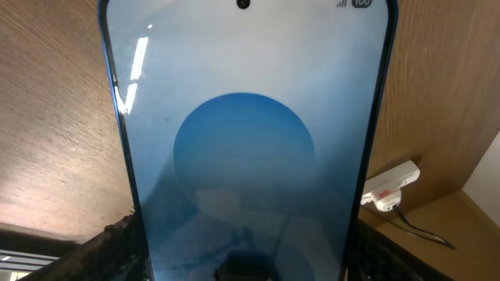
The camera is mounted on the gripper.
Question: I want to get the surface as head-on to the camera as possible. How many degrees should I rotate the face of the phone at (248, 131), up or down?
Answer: turn it 22 degrees up

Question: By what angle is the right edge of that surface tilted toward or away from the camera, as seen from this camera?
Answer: 2 degrees toward

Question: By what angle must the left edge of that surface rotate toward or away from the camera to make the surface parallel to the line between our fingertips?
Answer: turn it 1 degree toward the camera

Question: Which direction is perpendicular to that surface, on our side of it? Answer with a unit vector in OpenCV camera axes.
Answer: x=-0.03, y=0.40, z=-0.91

